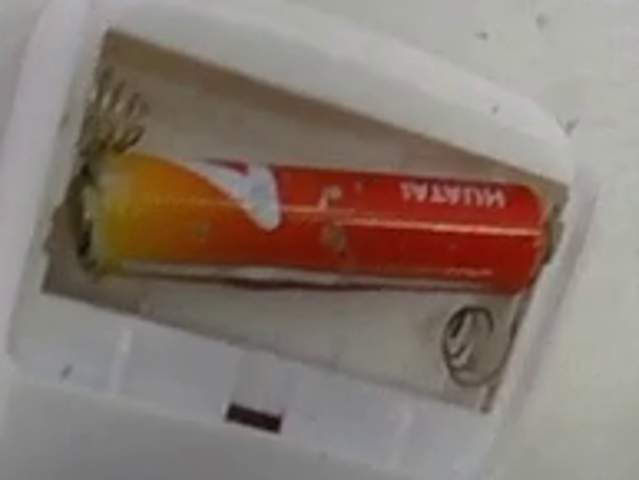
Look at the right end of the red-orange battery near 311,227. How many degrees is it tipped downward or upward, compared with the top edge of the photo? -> Downward by 4°.
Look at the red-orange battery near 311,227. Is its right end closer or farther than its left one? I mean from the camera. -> Farther.
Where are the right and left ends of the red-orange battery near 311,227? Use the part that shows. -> 553,246 and 74,210
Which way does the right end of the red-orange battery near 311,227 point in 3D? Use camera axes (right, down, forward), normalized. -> x=0.95, y=0.08, z=0.29
